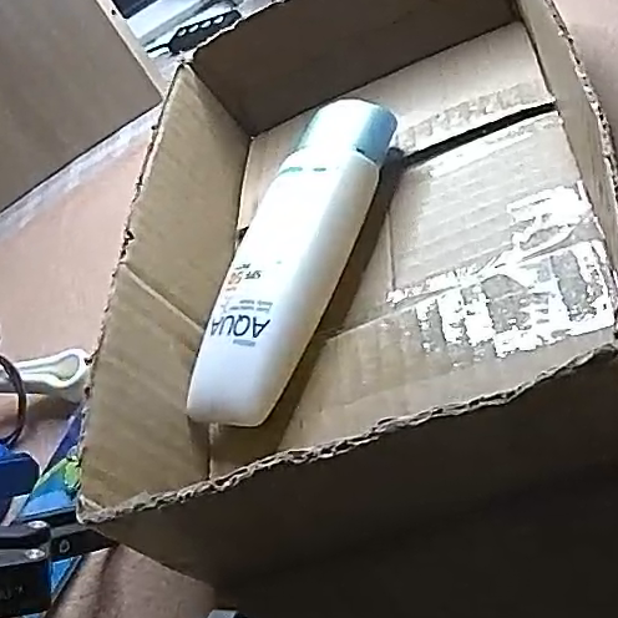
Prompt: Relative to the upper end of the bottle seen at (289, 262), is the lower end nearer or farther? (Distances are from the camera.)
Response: nearer

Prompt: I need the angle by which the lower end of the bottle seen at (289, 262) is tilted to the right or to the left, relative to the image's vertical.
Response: left by 25 degrees

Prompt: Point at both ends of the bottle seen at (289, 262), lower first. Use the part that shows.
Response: (216, 430) and (369, 98)

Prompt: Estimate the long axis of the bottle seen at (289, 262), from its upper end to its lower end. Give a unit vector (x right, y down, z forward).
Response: (-0.36, 0.85, -0.39)

